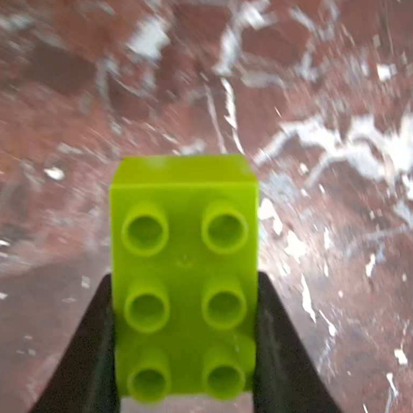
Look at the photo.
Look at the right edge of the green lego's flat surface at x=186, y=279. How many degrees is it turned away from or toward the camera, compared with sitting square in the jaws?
Away from the camera by 1 deg

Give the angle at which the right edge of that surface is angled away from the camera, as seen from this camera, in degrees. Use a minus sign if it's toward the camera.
2

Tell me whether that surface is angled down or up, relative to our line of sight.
Down

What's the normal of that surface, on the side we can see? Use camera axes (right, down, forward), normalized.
[0.08, 0.39, -0.92]

